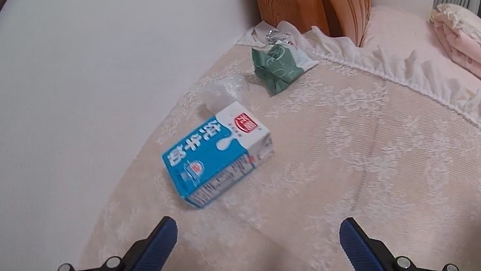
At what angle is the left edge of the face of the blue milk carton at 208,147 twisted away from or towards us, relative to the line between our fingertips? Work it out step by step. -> Normal (right, down, forward): x=-0.25, y=-0.55, z=-0.80
Line between the fingertips: x=1.00, y=0.00, z=-0.07
Result: 11 degrees away from us
